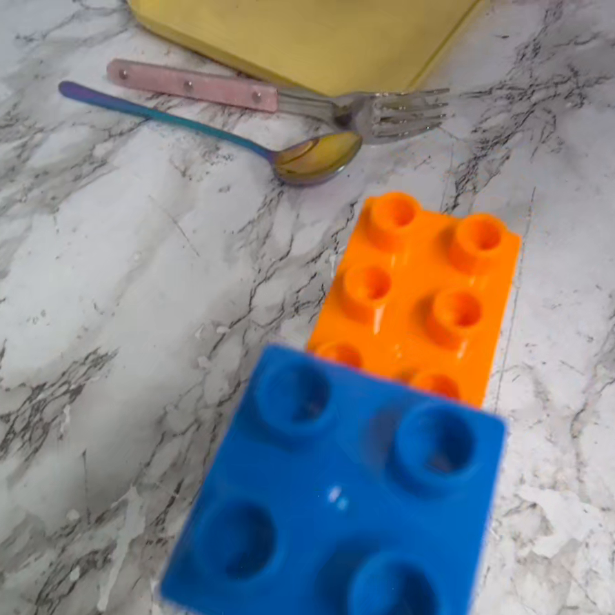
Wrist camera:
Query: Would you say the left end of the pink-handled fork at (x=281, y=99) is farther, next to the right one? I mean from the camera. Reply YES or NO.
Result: YES
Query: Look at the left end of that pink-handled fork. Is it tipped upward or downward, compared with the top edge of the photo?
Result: up
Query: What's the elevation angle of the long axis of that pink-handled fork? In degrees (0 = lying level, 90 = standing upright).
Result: 3 degrees
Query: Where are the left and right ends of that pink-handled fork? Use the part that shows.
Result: (x=108, y=69) and (x=441, y=128)
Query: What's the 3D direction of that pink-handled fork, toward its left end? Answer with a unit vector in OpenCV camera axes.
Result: (-0.98, -0.17, 0.07)
